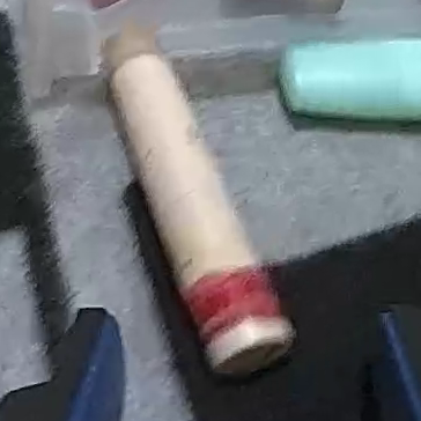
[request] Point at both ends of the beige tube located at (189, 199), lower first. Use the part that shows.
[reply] (262, 369) and (120, 29)
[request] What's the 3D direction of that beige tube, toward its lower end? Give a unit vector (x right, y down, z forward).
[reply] x=0.34, y=0.78, z=-0.52
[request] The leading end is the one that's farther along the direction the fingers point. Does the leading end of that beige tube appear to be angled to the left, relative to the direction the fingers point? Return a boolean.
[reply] True
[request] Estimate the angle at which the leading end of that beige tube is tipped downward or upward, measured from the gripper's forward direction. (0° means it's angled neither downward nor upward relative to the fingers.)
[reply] Up by 37 deg.
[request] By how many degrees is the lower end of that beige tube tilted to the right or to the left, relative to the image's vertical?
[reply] Right by 23 deg.
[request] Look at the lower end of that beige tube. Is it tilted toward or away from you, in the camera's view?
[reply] Toward.
